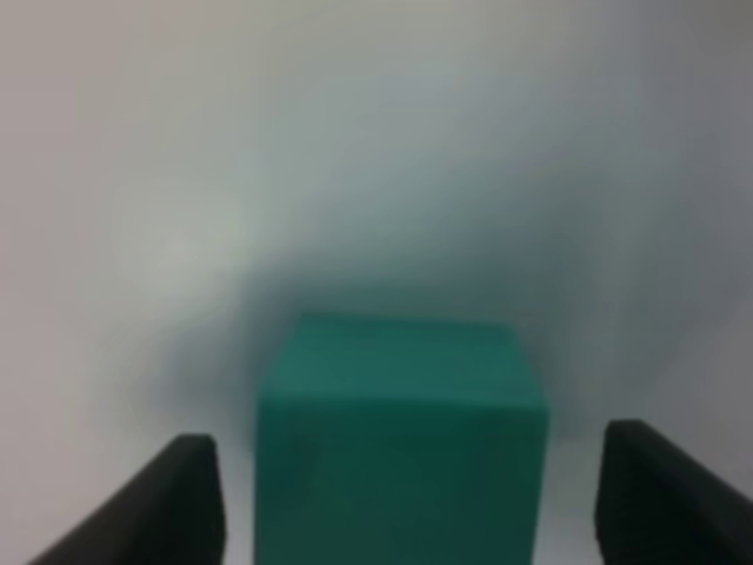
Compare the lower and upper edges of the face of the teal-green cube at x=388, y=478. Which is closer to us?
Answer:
the upper edge
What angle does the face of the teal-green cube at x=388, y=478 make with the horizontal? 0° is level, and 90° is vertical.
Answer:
2°
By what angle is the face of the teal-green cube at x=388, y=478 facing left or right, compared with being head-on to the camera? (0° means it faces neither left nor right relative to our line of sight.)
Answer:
right by 2°
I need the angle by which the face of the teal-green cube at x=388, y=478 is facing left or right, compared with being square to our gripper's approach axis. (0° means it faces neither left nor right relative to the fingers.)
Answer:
left by 1°
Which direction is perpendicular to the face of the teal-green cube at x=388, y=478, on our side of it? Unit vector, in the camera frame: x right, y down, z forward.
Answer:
[0.02, 0.16, -0.99]
